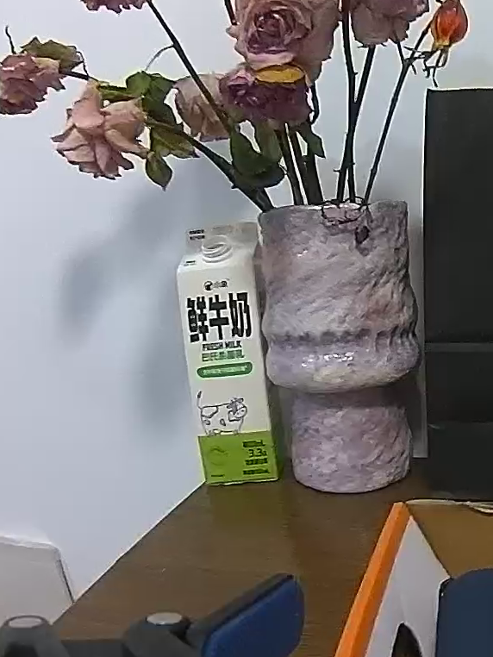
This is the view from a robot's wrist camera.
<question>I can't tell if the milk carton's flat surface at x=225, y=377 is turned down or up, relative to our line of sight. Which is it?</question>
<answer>down</answer>
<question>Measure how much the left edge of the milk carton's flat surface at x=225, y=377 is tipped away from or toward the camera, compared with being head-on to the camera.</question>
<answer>14 deg away from the camera</answer>
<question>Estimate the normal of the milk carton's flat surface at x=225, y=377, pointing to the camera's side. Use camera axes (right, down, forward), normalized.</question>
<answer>(-0.21, 0.14, -0.97)</answer>
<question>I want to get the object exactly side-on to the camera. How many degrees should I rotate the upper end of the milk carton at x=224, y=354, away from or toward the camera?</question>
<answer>turn it 8 deg away from the camera</answer>
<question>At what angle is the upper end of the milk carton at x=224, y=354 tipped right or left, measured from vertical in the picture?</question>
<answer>7 deg left</answer>
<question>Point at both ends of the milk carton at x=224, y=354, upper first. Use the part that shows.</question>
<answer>x=212, y=224 and x=244, y=483</answer>
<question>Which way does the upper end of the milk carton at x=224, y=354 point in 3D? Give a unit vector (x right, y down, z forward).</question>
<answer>(-0.12, -0.99, -0.10)</answer>
